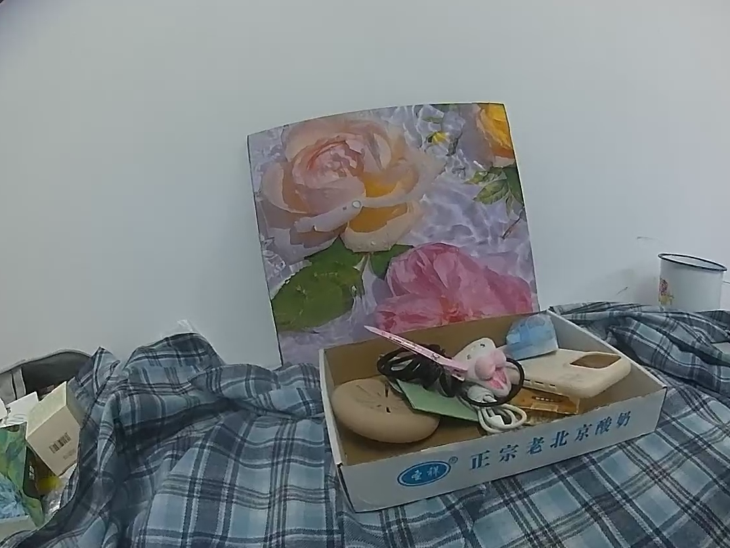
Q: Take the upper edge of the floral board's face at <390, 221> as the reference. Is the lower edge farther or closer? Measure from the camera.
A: Closer
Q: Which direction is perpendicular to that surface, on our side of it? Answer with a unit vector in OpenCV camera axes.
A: [0.00, -0.08, -1.00]
